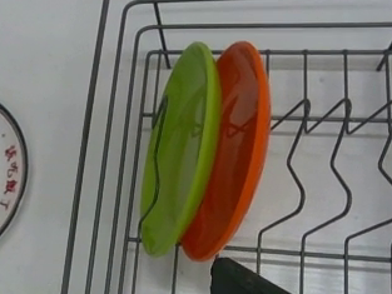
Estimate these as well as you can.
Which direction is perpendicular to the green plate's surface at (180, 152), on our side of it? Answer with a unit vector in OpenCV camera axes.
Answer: [-0.93, -0.20, -0.32]
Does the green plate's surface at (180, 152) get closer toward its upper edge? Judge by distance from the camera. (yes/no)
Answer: no
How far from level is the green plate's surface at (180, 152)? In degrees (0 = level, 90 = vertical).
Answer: 67 degrees
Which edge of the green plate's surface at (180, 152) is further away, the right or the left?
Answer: left
